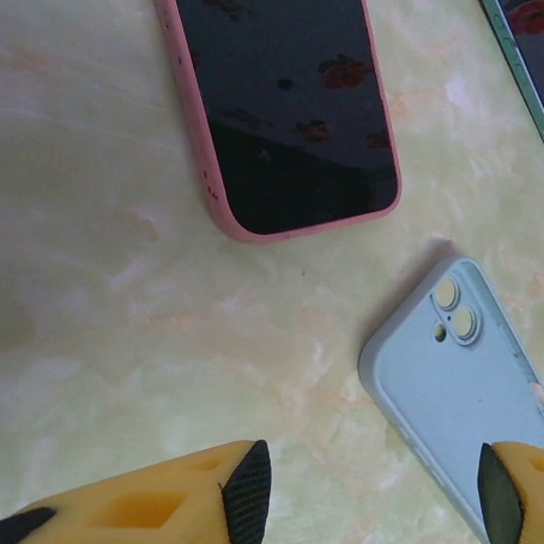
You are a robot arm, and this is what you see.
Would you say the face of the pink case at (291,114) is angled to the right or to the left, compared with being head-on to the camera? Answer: to the right
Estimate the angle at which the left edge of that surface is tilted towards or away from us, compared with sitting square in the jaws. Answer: towards us by 40°
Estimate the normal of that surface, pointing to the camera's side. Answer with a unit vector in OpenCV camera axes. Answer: x=0.45, y=-0.05, z=-0.89
